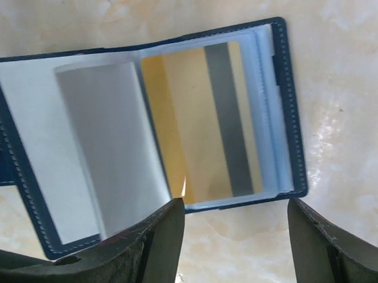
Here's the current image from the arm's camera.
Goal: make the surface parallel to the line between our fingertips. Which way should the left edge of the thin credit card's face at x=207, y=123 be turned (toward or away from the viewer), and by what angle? turn it away from the viewer by 1°
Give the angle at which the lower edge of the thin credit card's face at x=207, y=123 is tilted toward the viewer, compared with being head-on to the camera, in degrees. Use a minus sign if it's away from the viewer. -5
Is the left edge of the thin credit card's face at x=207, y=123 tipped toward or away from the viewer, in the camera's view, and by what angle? away by 6°
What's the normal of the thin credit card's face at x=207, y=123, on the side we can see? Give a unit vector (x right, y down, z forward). (-0.16, 0.15, -0.98)
